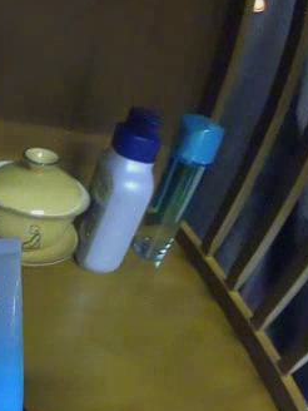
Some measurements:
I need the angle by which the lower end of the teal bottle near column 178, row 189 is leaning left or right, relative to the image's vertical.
25 degrees left
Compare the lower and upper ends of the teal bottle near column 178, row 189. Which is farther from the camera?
lower
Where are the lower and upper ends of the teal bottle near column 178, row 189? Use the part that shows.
column 143, row 260 and column 209, row 117
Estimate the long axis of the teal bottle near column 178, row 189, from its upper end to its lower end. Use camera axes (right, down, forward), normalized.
(-0.35, 0.82, 0.45)
